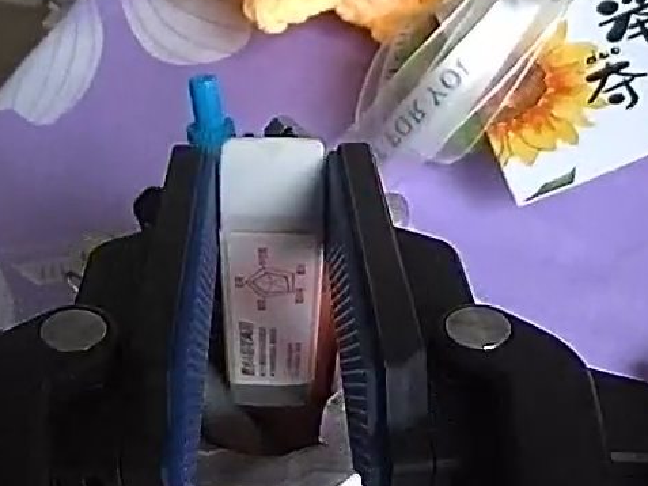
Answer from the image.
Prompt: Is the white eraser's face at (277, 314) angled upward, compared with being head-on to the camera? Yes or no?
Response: no

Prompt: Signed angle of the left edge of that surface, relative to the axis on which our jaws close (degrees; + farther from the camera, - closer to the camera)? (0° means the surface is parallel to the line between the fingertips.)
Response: 1

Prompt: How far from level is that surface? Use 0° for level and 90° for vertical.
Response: 57 degrees

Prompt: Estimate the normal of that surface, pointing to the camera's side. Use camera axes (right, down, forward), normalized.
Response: x=0.04, y=0.41, z=-0.91

